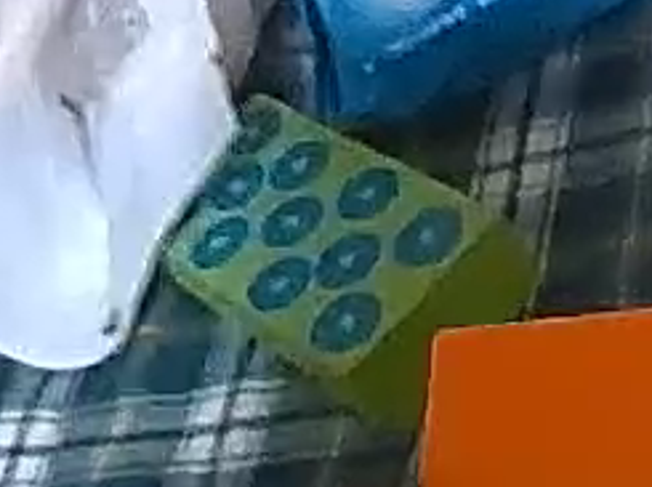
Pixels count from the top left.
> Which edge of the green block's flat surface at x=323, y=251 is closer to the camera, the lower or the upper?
the lower edge
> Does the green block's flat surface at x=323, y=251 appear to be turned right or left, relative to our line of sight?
left
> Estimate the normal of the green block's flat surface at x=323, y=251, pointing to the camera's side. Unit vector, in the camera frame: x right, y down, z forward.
[-0.47, -0.62, -0.63]
